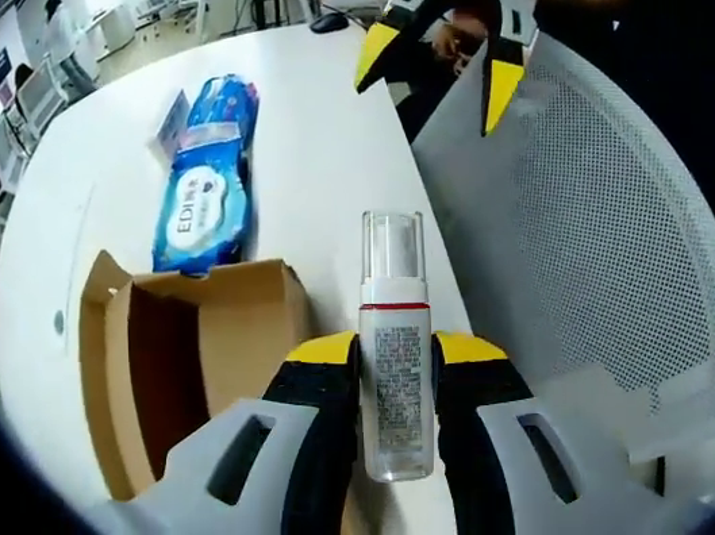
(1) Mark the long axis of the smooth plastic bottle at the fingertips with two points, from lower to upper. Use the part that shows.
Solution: <406, 482> and <389, 210>
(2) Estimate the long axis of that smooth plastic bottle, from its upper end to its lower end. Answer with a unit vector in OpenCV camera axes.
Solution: (0.01, 0.97, -0.23)
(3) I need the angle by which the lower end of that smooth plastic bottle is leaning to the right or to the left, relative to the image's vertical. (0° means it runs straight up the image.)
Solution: 3° to the right
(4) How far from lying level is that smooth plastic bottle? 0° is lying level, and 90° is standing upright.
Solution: 7°
